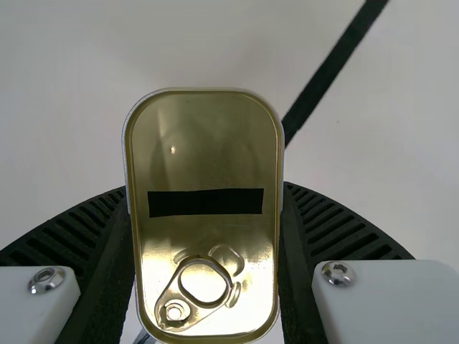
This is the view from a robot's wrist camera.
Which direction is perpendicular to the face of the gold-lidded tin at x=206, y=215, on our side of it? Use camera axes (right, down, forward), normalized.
(0.04, 0.10, -0.99)

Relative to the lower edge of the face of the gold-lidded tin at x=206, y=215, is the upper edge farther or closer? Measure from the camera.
Closer

